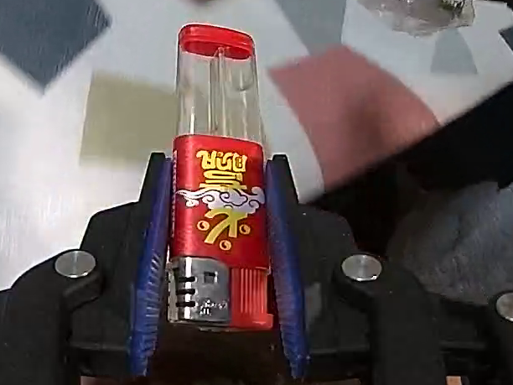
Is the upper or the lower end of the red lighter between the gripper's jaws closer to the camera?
The lower end

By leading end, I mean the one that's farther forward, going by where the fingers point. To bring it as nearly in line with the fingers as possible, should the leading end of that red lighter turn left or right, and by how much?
0°

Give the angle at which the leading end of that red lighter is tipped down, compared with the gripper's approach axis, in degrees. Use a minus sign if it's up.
-28

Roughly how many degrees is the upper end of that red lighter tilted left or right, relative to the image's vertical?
1° left

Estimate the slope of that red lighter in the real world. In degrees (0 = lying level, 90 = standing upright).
0°

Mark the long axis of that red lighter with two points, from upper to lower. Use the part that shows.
(216, 24) and (220, 330)

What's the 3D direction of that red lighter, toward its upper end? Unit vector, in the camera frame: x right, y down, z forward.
[-0.05, -0.87, 0.49]

